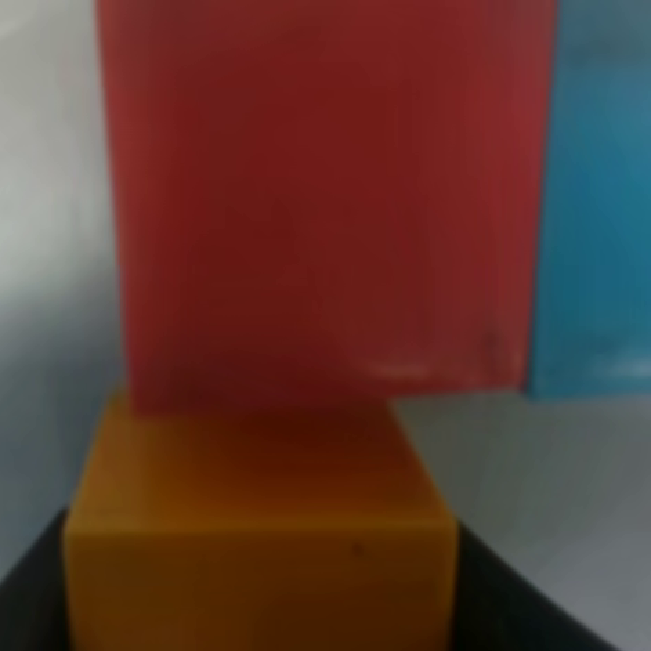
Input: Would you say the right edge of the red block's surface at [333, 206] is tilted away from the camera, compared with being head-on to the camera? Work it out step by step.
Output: Normal (right, down, forward): x=0.15, y=0.23, z=-0.96
Result: Yes
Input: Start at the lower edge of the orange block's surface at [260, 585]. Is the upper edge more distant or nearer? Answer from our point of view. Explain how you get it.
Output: Normal (right, down, forward): x=0.16, y=0.23, z=-0.96
Result: Nearer
